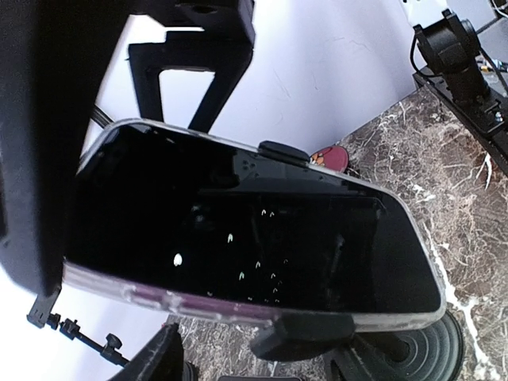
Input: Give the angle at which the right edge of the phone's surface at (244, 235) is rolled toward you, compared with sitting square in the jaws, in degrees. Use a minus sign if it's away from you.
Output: -17
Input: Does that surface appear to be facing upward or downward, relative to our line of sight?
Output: Up.
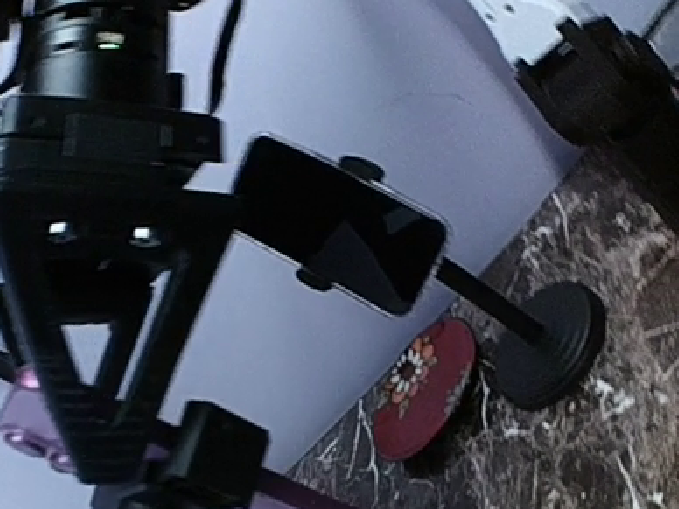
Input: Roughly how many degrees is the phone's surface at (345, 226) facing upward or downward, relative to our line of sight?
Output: Down by 7 deg.
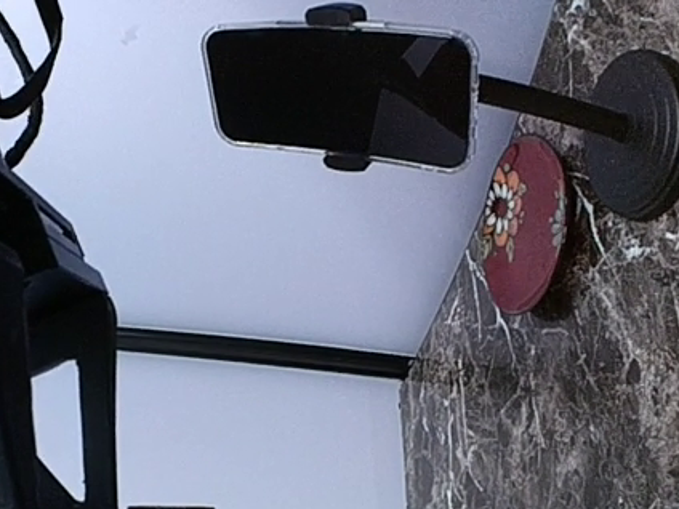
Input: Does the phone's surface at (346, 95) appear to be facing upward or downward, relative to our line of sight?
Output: Down.
